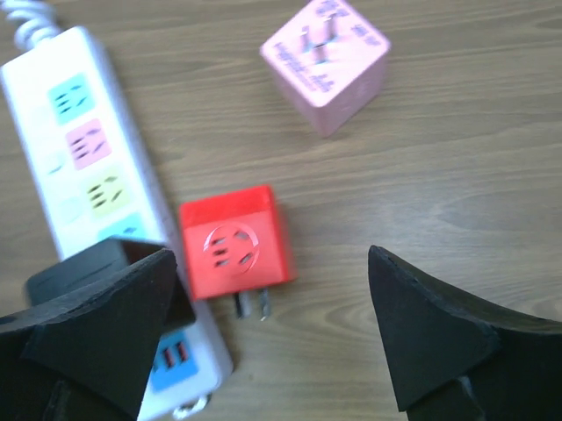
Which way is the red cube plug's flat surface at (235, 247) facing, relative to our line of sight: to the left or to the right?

to the left

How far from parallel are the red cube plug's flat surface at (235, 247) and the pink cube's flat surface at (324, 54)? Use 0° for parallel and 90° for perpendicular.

4 deg

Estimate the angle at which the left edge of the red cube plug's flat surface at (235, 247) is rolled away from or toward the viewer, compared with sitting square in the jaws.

7 deg away from the viewer

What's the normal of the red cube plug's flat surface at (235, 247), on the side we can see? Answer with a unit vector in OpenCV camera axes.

x=-0.13, y=-0.18, z=-0.97

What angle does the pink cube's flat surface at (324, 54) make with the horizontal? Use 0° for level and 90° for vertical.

4 deg

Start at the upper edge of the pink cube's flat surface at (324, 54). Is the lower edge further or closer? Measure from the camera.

closer

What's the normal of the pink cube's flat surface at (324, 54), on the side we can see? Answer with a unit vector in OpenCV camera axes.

x=-0.18, y=-0.13, z=-0.97

